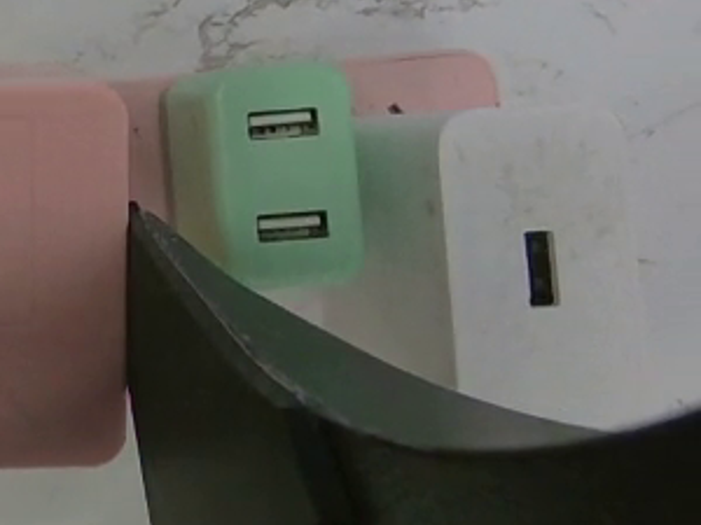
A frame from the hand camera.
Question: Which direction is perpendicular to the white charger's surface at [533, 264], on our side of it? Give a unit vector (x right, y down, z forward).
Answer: [0.41, 0.11, -0.90]

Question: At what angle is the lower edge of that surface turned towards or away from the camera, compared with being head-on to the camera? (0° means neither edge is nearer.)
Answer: 7 deg away from the camera

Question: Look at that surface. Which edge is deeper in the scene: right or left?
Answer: the right edge

